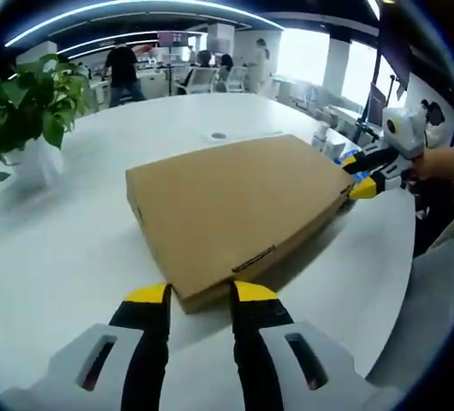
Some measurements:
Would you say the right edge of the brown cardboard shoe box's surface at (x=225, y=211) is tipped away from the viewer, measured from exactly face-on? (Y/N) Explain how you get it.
Normal (right, down, forward): [0.13, -0.68, -0.72]
Result: Y
